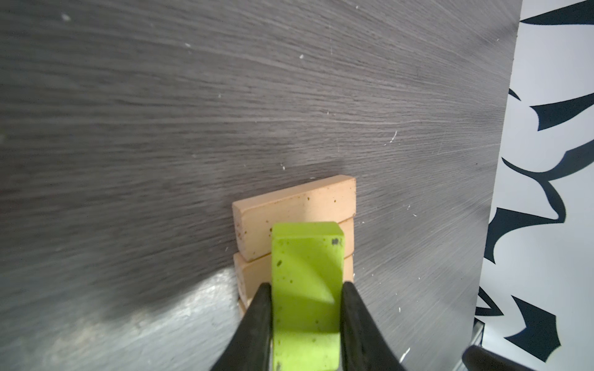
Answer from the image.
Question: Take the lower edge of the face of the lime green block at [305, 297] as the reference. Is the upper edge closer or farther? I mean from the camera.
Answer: Closer.

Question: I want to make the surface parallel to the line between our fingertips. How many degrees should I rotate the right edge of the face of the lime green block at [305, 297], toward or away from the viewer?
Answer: Turn it 5° toward the viewer.

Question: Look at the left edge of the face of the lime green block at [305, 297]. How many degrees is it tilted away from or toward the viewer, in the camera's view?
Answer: 8° toward.

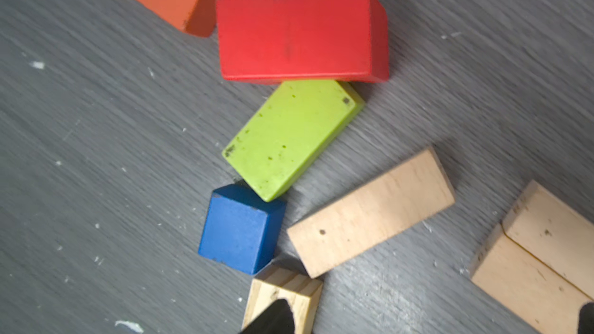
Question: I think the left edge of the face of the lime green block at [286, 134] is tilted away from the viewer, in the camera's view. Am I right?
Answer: Yes.

